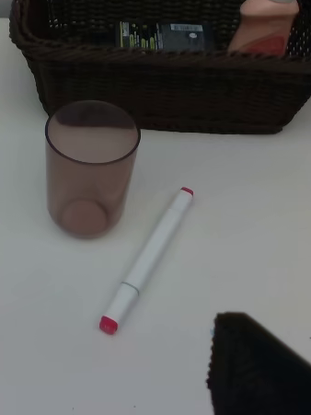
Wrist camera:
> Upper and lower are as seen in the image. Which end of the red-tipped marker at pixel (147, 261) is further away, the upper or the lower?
the upper end
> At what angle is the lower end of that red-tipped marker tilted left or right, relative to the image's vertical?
30° left
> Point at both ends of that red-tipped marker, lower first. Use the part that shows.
(104, 333) and (189, 189)
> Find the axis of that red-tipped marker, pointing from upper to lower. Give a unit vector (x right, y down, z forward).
x=-0.41, y=0.66, z=-0.63
